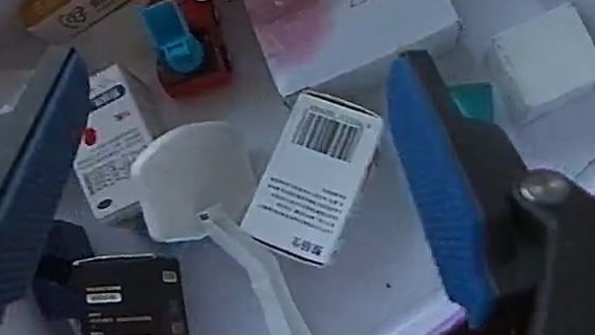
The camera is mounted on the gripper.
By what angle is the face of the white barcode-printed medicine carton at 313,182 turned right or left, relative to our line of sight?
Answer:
9° left
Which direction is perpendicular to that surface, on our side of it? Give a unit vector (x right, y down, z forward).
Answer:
(-0.17, -0.14, -0.97)
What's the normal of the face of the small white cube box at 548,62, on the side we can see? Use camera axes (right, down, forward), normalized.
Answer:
(-0.22, -0.17, -0.96)
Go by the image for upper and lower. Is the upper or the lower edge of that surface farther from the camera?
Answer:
The upper edge
